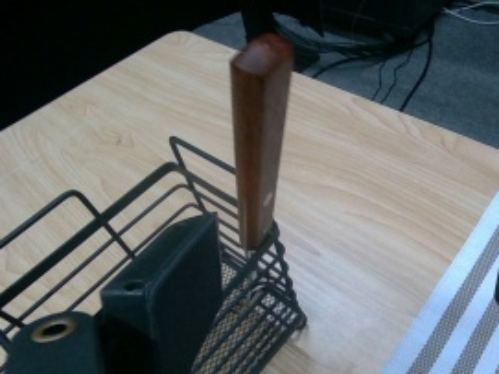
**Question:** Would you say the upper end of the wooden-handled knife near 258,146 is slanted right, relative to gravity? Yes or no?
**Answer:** Yes

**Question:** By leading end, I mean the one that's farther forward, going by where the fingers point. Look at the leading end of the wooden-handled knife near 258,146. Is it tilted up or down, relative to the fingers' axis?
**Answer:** Down

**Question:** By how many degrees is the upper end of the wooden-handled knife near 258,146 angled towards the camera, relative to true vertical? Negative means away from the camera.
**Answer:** 12

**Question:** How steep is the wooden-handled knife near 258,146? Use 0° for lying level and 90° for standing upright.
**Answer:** 75°

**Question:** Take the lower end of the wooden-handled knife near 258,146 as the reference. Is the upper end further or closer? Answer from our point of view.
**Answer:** Closer

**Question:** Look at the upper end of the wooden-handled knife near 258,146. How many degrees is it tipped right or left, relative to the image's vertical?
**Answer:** 1° right

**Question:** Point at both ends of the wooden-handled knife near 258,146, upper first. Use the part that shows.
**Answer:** 261,32 and 255,250

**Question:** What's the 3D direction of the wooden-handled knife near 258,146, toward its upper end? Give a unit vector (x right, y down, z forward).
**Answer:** (0.00, -0.56, -0.83)

